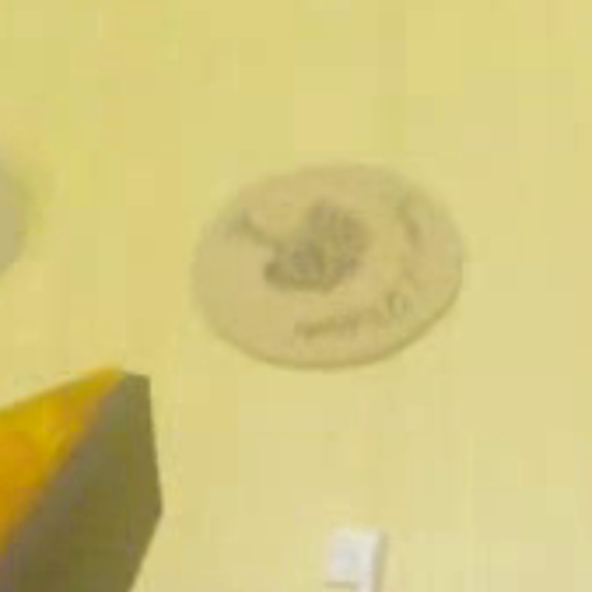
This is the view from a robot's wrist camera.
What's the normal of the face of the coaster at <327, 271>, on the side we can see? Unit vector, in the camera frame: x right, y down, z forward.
(-0.11, -0.53, -0.84)
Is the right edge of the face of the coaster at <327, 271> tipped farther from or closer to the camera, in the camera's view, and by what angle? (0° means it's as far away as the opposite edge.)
Closer by 7 degrees.
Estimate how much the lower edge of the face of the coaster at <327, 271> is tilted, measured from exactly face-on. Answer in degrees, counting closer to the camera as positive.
34
